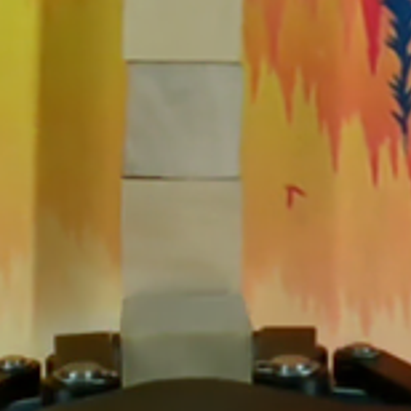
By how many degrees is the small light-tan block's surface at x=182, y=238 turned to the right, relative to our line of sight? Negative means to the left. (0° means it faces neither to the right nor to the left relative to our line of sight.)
0
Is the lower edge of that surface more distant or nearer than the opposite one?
more distant
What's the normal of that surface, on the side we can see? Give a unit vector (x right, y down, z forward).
x=0.03, y=0.20, z=-0.98
